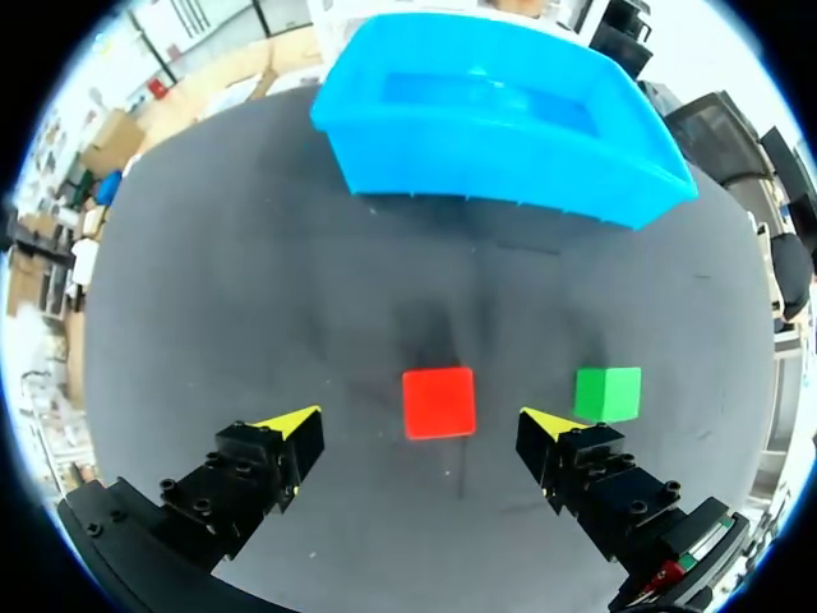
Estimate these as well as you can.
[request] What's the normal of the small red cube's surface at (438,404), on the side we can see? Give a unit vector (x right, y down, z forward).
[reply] x=-0.05, y=-0.17, z=-0.98
